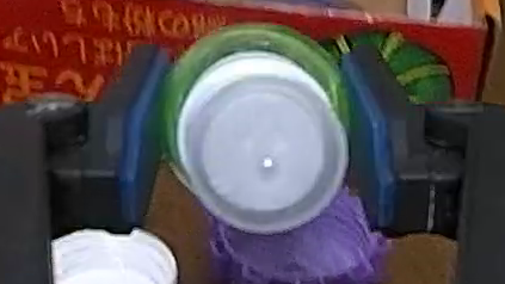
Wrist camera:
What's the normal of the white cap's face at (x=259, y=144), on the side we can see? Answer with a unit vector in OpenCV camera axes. [-0.01, 0.05, -1.00]
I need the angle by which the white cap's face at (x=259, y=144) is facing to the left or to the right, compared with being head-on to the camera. 0 degrees
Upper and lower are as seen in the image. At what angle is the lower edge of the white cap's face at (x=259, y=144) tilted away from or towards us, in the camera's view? 3 degrees away from us
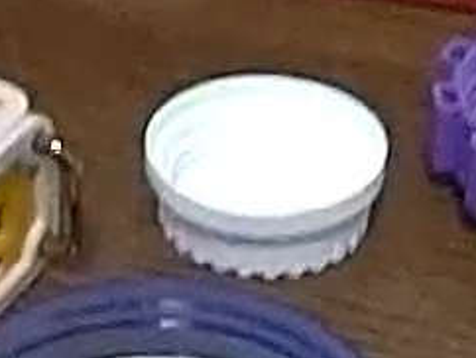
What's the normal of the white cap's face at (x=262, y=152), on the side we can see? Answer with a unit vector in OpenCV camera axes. [0.03, -0.77, -0.63]
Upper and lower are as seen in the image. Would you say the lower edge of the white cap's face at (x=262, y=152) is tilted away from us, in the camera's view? no
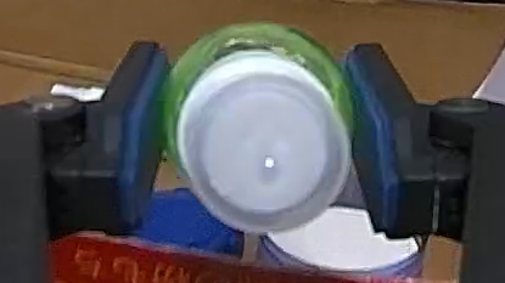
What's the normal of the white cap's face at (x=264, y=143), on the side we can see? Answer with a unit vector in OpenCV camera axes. [-0.11, 0.10, -0.99]
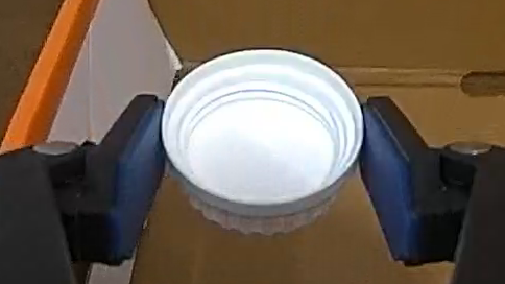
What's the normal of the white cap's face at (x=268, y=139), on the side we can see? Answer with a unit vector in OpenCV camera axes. [-0.02, -0.56, -0.83]
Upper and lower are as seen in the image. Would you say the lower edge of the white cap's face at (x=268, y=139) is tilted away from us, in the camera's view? no
